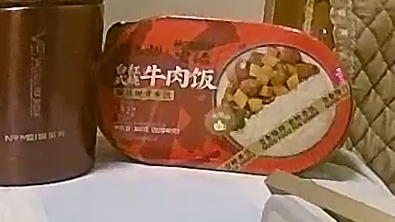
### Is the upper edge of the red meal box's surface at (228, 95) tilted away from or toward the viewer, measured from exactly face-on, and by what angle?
7° away from the viewer.

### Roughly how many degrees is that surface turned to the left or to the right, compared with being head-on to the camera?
1° to the left.

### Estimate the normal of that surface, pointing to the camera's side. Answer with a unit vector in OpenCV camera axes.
(-0.06, -0.10, -0.99)

